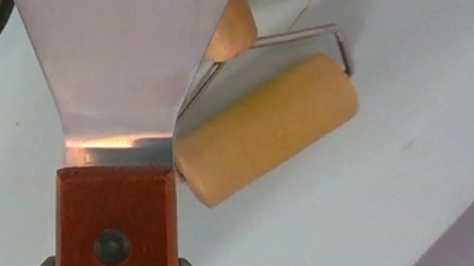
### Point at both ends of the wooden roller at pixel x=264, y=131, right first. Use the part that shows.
x=347, y=74 and x=187, y=184

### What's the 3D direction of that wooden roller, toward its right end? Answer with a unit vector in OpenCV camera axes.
(0.80, -0.55, 0.25)

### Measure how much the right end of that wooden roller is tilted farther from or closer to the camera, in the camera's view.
17 deg farther from the camera.

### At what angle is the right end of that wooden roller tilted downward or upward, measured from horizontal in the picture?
34 deg upward.

